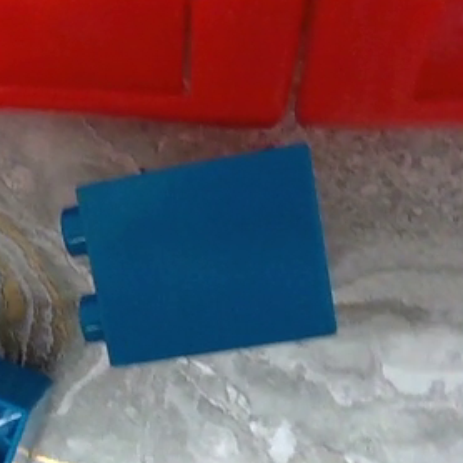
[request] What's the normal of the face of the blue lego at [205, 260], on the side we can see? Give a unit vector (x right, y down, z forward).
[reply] x=-0.02, y=0.10, z=-1.00
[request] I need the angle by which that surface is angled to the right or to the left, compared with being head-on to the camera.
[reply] To the left by 3°.
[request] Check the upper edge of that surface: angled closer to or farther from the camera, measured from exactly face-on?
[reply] Closer to the camera.
